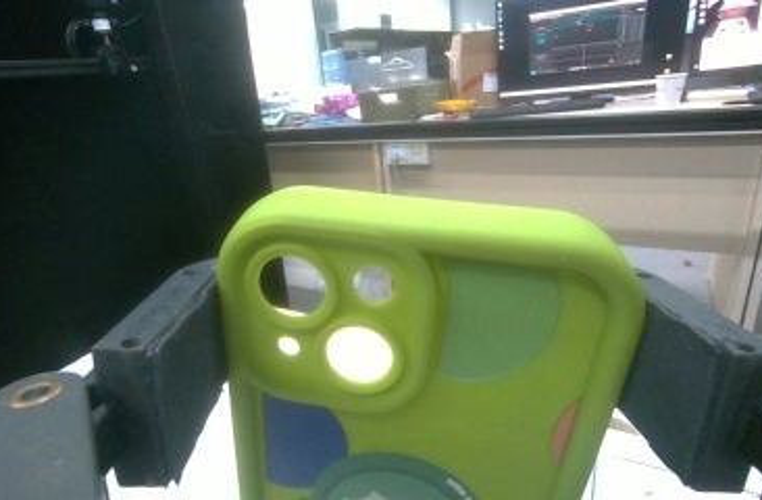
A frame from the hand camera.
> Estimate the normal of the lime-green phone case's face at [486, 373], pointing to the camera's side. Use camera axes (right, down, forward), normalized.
x=-0.11, y=0.37, z=-0.92
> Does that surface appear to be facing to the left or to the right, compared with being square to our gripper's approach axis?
left
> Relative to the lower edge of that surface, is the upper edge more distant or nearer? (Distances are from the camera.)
nearer
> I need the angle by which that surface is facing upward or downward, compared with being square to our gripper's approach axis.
down by 5 degrees
